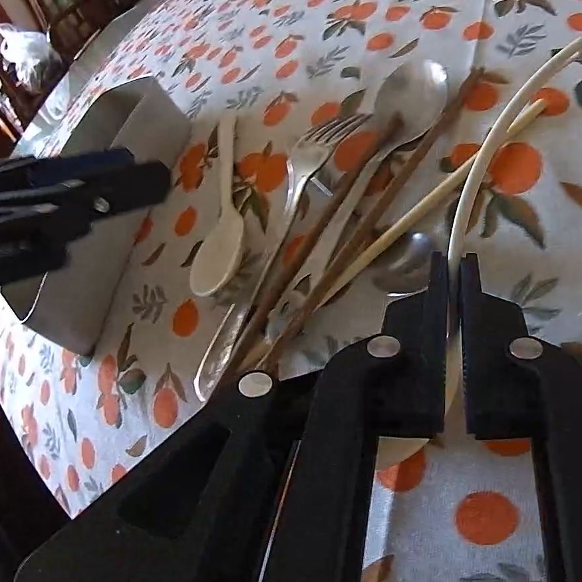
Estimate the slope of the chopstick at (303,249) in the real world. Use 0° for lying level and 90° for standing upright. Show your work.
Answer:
Ends: upper (397,115); lower (218,386)
Axis, lower to upper (right, down, forward): [0.55, -0.84, 0.04]
Up: [-0.53, -0.36, -0.76]
Result: 1 degree
